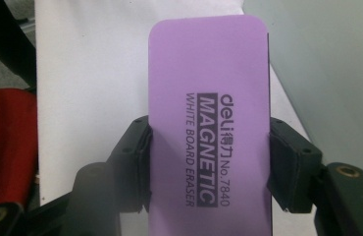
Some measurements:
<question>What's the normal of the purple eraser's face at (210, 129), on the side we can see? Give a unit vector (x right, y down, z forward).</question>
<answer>x=-0.15, y=-0.03, z=-0.99</answer>
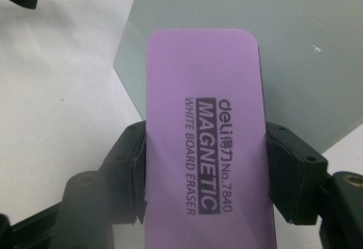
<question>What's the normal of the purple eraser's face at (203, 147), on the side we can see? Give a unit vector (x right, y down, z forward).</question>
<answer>x=-0.05, y=-0.13, z=-0.99</answer>
